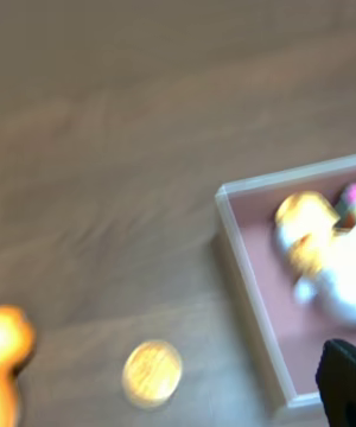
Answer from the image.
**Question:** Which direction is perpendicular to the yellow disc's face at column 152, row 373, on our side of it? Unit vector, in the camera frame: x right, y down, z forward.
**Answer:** (-0.07, -0.54, -0.84)

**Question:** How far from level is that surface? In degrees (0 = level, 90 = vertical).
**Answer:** 1°

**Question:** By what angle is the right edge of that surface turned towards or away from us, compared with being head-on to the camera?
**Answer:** 7° towards

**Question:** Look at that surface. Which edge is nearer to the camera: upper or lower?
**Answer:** lower

